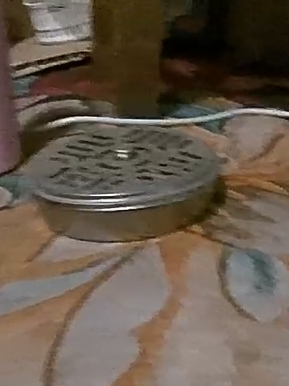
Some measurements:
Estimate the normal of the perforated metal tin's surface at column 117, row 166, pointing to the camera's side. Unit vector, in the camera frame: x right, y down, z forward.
x=-0.02, y=-0.87, z=-0.49
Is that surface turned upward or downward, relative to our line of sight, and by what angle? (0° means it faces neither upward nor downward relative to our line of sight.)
Upward by 64 degrees.
